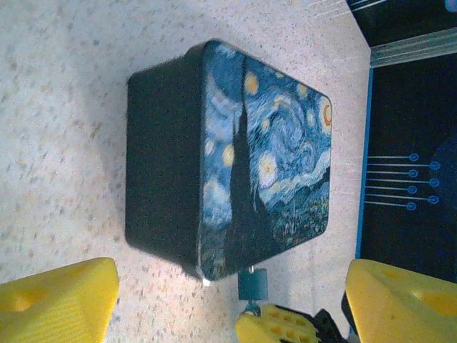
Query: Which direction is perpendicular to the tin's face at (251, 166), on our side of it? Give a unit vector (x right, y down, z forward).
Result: x=0.76, y=0.04, z=-0.64
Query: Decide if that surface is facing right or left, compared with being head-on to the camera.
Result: Right.
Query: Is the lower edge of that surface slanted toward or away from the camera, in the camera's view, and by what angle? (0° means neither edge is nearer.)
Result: Away by 3 degrees.
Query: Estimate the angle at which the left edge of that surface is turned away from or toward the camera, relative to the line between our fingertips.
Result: Toward by 51 degrees.
